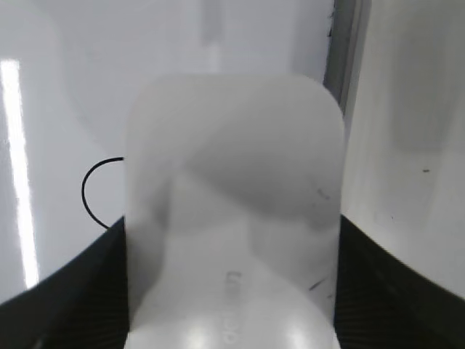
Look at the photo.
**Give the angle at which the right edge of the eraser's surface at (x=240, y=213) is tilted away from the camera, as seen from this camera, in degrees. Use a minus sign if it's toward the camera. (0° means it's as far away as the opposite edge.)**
1

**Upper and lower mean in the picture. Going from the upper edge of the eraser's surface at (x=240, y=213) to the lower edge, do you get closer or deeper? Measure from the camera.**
deeper

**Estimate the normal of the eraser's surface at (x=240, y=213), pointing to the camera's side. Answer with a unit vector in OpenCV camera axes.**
[0.00, 0.11, -0.99]

